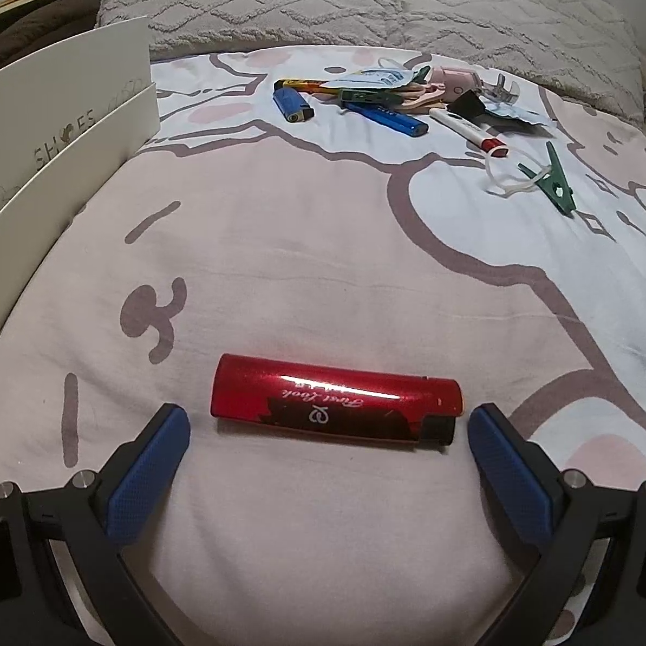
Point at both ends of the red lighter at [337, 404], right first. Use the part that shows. [463, 418] and [212, 382]
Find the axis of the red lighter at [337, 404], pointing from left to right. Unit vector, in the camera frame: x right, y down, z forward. x=0.99, y=0.14, z=-0.08
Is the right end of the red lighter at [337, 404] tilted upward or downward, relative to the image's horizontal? downward
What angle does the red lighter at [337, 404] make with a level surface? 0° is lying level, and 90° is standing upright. 2°
